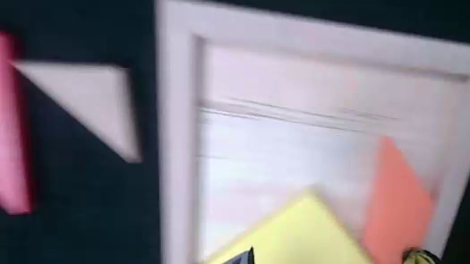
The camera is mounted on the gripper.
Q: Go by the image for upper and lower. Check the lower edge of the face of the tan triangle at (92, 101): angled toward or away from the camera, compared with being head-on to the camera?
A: Away from the camera
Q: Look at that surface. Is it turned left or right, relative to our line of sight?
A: Left
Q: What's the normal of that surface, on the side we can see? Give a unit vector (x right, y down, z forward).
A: [-0.09, 0.26, -0.96]
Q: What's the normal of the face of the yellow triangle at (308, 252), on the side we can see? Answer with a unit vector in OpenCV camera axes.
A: [-0.09, 0.27, -0.96]
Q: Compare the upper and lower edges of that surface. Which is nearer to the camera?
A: The upper edge
